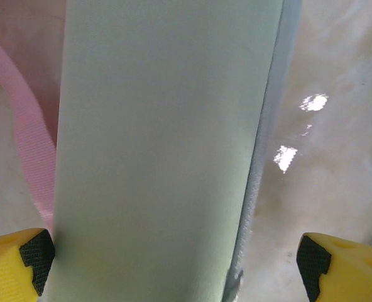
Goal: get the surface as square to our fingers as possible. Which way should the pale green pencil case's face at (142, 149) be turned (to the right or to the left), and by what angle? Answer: Turn it to the right by 5°.
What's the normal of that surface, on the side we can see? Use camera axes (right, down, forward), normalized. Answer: (-0.04, 0.13, -0.99)
